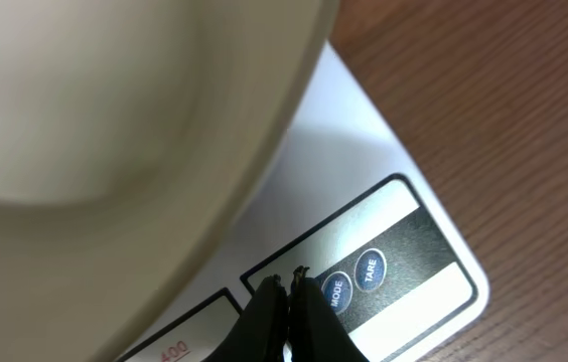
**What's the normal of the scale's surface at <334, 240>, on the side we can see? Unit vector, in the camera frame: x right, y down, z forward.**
(0.01, 0.00, -1.00)

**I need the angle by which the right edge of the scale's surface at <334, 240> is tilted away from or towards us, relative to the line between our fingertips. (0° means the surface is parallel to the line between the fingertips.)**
2 degrees away from us

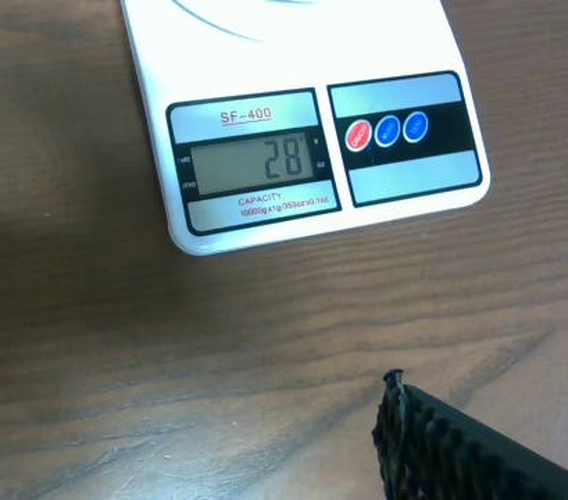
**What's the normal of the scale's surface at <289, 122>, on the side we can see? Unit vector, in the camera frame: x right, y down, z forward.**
(0.39, -0.12, -0.91)

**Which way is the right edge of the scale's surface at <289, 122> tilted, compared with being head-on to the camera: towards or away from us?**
Away from us

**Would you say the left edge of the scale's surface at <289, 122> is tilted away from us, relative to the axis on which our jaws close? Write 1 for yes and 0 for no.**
0

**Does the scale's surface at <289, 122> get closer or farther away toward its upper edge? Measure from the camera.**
Farther away

